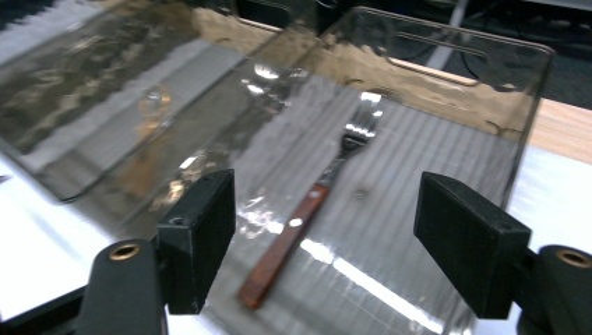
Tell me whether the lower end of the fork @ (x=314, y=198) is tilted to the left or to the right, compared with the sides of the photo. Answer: To the left.
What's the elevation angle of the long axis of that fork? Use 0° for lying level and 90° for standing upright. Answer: 4 degrees.
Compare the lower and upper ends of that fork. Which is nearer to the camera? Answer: The lower end.
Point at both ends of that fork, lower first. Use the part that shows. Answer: (x=244, y=304) and (x=381, y=96)
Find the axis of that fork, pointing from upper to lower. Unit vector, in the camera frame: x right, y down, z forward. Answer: x=-0.51, y=0.67, z=-0.53
